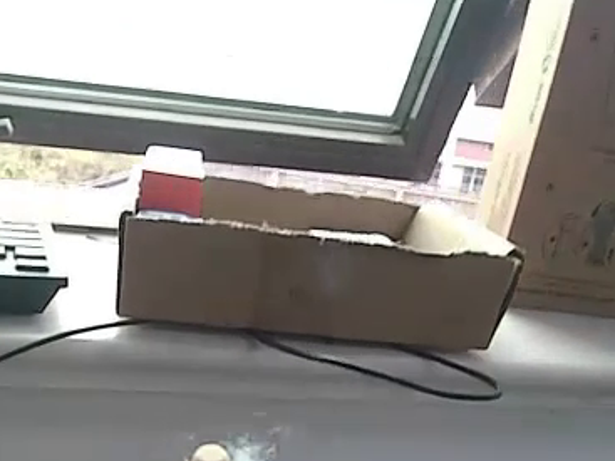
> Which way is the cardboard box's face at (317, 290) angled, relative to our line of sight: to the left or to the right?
Right.
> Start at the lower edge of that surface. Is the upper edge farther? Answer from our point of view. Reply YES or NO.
NO
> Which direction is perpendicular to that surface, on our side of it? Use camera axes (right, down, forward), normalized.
(0.21, 0.37, -0.90)
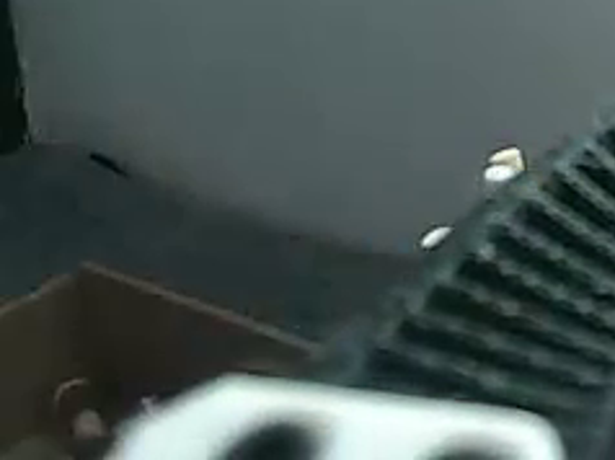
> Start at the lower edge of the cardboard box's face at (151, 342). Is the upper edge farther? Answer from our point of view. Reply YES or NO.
NO
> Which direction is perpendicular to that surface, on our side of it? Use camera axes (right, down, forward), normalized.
(-0.75, 0.30, -0.58)
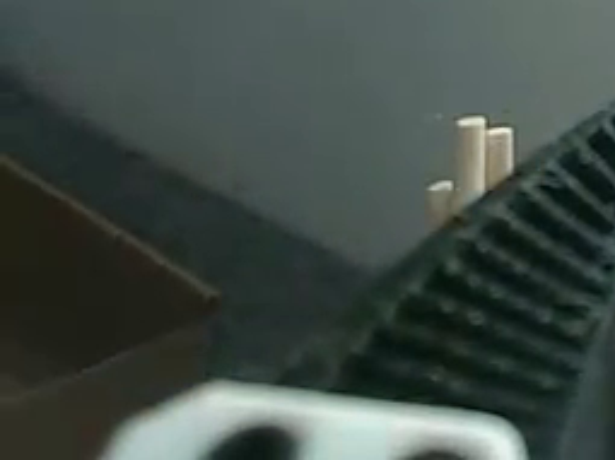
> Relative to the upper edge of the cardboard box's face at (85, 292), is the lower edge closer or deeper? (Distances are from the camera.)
Deeper.
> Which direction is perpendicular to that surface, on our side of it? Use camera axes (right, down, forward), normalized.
(-0.72, 0.21, -0.66)
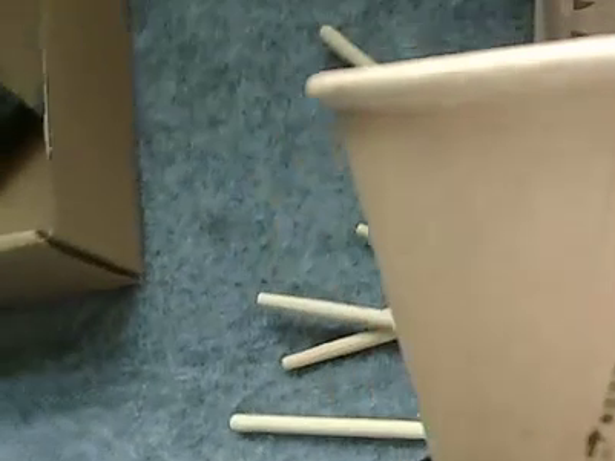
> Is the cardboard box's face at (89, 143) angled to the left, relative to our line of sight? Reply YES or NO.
NO
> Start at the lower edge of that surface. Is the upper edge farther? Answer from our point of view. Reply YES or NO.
YES
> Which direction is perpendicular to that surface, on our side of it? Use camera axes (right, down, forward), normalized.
(0.95, -0.17, -0.27)
